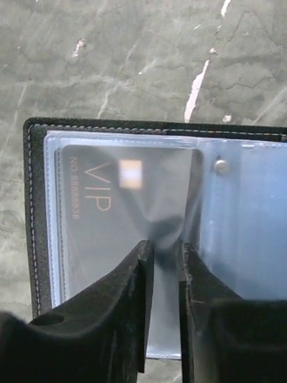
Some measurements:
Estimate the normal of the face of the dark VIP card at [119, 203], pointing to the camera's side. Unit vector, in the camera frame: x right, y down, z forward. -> [-0.23, 0.18, -0.96]
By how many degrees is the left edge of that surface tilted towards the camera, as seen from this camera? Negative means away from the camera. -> -17
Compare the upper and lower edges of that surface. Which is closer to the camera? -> Upper.
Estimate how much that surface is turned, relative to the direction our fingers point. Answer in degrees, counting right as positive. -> -10
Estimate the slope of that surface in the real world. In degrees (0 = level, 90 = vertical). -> 2°.
